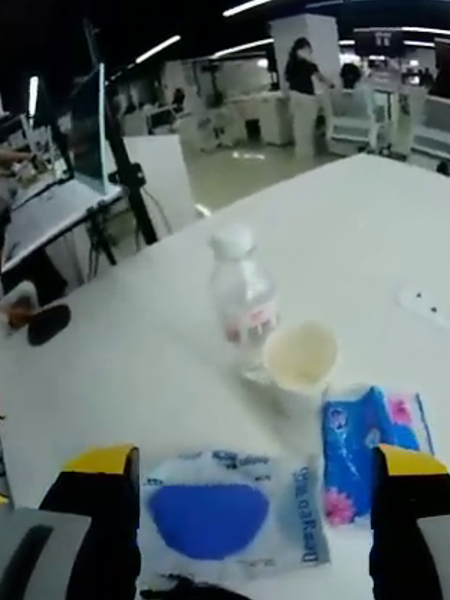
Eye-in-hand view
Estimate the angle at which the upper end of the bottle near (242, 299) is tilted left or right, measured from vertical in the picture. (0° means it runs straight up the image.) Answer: 10° left
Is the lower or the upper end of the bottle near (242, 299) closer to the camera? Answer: upper
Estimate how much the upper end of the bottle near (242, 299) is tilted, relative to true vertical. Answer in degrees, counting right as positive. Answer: 3
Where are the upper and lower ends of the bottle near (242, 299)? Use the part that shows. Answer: (230, 225) and (255, 372)
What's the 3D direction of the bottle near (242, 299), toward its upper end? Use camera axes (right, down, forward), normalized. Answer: x=-0.18, y=-0.86, z=-0.48
